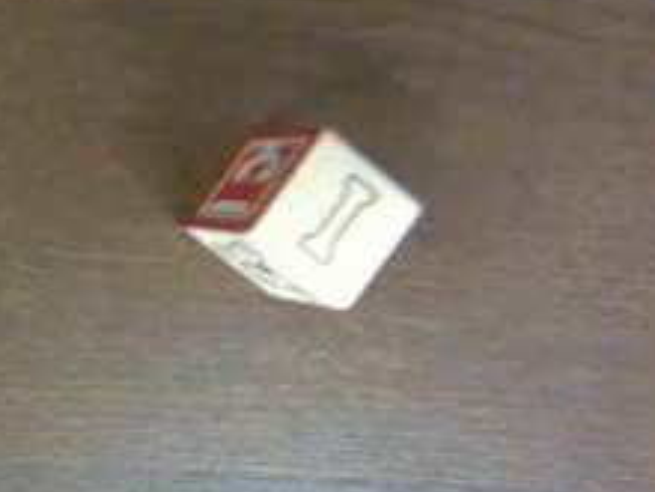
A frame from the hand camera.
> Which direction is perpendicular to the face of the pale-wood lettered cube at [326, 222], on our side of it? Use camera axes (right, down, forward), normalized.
x=0.54, y=0.09, z=-0.83
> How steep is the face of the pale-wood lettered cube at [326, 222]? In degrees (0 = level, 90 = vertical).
2°
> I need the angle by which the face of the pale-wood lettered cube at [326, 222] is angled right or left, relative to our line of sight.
right by 33°
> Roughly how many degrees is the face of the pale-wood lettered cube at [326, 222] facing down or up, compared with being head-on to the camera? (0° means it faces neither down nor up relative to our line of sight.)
down by 5°
